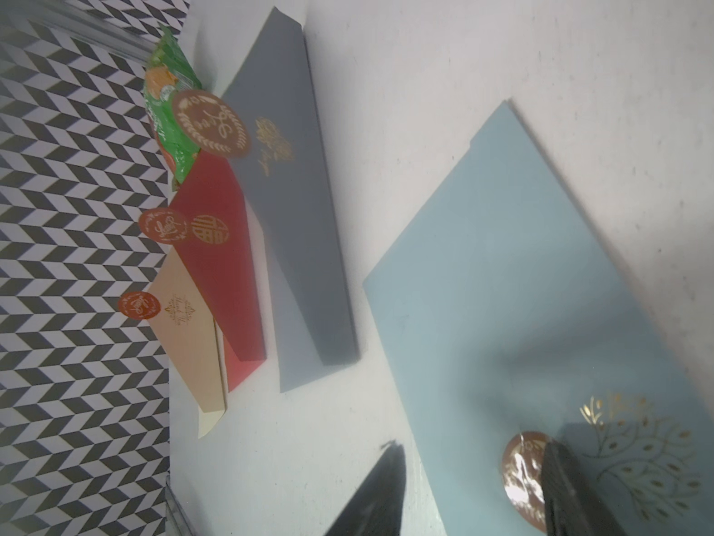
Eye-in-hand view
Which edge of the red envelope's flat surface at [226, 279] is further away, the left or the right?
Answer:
right
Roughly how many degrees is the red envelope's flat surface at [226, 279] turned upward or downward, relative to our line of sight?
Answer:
25° up
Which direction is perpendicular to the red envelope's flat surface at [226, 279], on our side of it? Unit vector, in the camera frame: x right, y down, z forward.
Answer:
(0.59, -0.43, -0.69)
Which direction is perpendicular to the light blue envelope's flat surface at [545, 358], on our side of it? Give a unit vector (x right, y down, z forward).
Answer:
(-0.84, -0.05, -0.54)
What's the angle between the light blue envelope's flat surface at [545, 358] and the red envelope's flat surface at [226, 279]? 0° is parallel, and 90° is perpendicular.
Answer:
84°
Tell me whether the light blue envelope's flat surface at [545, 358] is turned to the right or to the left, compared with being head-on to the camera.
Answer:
left
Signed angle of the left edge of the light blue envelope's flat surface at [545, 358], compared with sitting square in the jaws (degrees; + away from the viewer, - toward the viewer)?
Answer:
39
